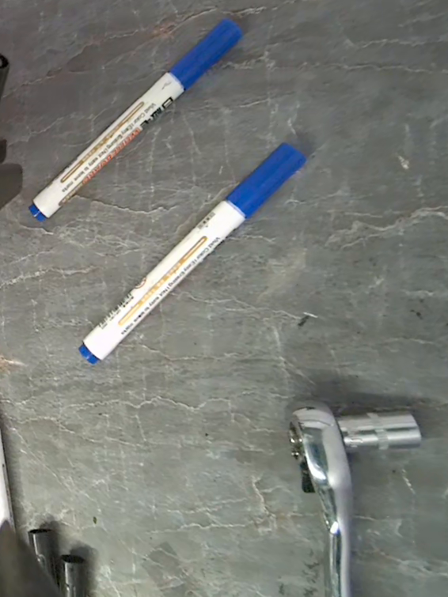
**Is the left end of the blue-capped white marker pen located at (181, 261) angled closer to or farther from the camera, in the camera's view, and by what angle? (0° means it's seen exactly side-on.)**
farther by 1 degree

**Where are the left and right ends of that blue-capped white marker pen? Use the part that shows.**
(84, 358) and (295, 148)

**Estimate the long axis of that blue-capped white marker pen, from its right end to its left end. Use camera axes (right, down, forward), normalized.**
x=-0.70, y=0.72, z=0.02

